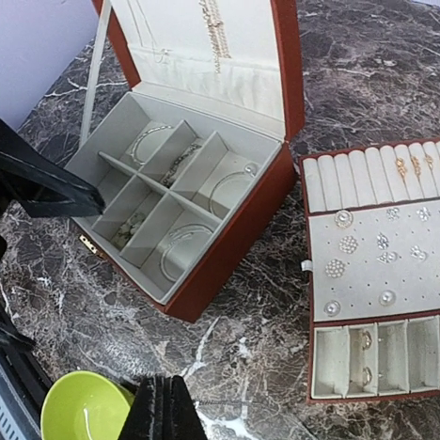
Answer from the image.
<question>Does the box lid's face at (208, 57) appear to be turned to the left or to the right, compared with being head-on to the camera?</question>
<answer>to the left</answer>
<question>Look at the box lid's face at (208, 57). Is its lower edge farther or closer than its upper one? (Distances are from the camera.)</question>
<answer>farther</answer>
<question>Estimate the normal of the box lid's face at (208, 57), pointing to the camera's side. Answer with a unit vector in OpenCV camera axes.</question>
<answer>x=-0.66, y=0.63, z=-0.41</answer>
